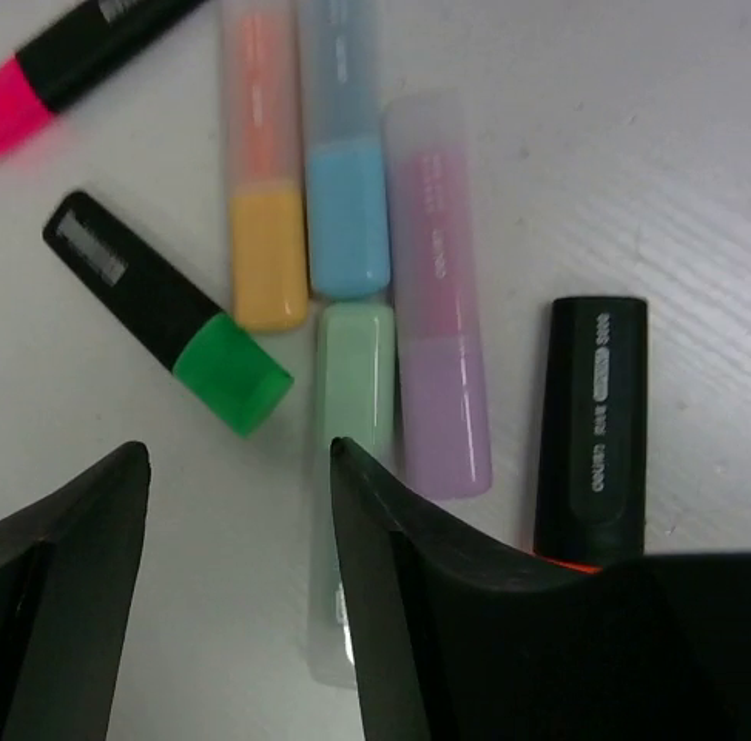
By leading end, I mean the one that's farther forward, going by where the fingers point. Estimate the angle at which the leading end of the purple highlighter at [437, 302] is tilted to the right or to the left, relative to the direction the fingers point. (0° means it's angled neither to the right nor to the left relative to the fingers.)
To the left by 3 degrees.
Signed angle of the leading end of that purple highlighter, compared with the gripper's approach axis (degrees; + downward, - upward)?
-35
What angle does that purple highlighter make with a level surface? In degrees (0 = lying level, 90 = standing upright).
4 degrees.
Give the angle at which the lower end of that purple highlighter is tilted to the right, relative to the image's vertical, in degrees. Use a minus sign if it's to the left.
5
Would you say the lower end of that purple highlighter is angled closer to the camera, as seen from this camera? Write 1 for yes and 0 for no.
1
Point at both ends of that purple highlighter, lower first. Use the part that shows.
[453, 499] and [418, 94]
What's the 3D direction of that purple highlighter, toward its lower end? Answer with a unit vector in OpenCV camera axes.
x=0.07, y=0.99, z=-0.08
